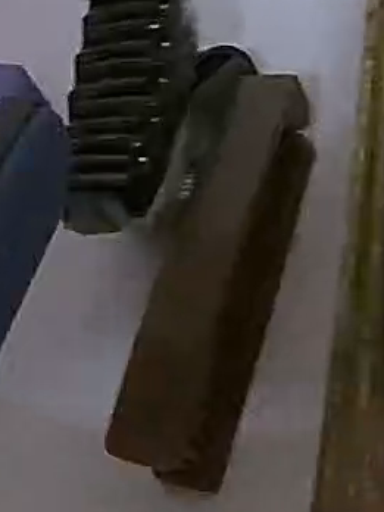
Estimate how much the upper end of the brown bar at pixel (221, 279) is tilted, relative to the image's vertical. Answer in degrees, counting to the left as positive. -19
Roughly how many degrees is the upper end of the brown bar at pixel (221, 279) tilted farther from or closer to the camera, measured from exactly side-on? farther from the camera by 21°
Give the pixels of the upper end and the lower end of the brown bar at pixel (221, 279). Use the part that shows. (291, 75) and (151, 481)
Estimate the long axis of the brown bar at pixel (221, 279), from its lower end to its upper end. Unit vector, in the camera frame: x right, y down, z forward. x=0.33, y=-0.88, z=0.34
